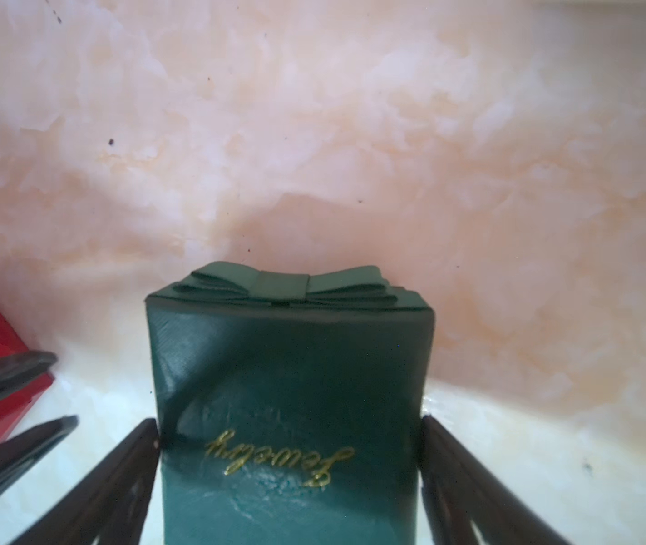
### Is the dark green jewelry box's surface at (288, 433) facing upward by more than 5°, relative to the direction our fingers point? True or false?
true

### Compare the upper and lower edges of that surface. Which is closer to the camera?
upper

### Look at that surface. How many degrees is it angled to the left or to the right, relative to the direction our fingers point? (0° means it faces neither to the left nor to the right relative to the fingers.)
7° left

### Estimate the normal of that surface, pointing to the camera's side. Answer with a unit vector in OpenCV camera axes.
[0.00, 0.16, -0.99]

